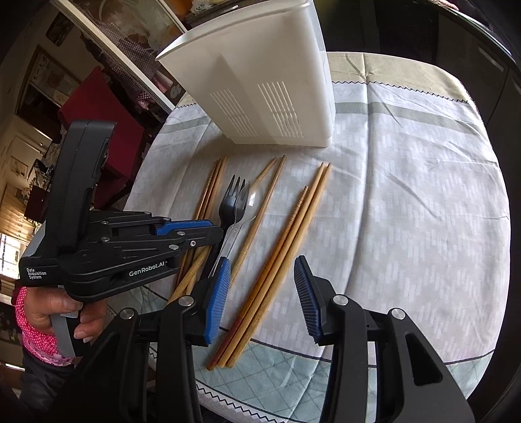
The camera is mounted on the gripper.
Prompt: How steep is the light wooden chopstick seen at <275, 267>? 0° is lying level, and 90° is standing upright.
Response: 0 degrees

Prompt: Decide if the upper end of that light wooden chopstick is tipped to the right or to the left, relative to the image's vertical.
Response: To the right

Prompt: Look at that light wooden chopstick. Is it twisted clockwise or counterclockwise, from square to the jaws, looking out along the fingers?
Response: Clockwise

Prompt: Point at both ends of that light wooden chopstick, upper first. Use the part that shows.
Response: <323, 163> and <219, 366>

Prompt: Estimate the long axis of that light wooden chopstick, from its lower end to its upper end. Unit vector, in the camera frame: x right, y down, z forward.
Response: (0.45, -0.88, 0.15)

